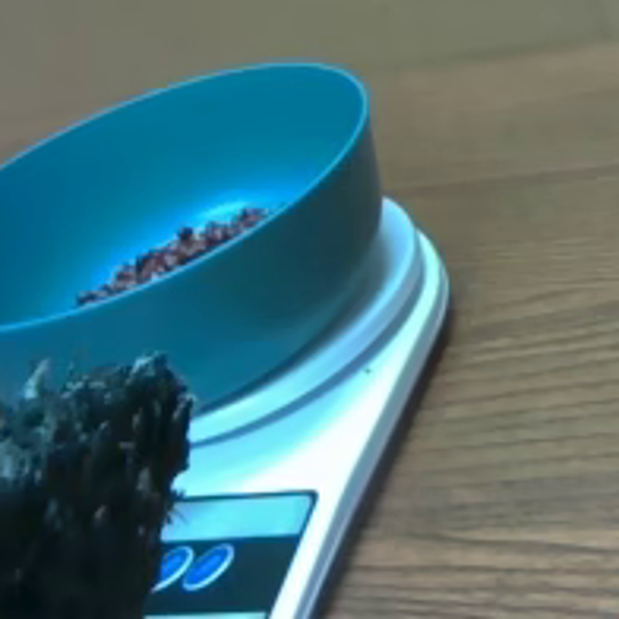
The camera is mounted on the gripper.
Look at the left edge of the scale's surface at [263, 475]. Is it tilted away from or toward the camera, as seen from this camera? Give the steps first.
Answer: Normal (right, down, forward): [-0.36, -0.73, -0.58]
Result: away
